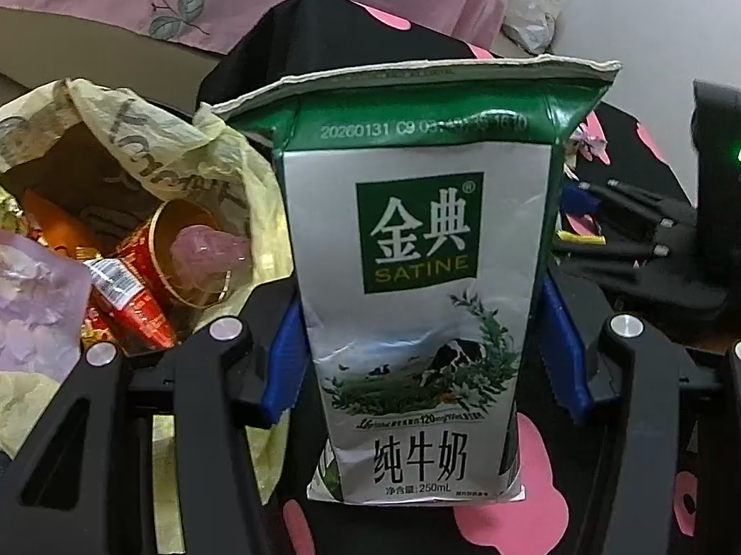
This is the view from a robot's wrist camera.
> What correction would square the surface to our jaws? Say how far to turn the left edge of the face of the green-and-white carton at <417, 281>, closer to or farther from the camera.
turn it farther from the camera by 2 degrees
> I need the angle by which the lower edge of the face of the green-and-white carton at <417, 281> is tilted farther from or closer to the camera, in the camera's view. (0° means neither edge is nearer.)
farther by 31 degrees
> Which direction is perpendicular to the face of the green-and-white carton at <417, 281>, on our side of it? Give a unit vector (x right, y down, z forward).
x=-0.05, y=0.50, z=-0.86
